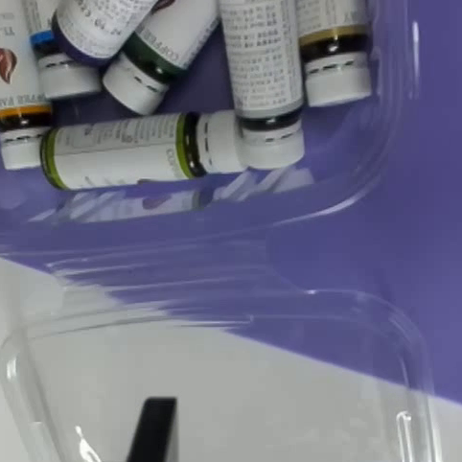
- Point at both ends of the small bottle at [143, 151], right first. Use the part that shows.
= [243, 140] and [41, 162]
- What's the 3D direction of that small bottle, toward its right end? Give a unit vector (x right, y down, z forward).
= [0.95, -0.07, -0.30]
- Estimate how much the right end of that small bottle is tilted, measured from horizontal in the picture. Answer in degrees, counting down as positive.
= -6
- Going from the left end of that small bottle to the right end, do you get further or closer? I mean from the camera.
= Closer
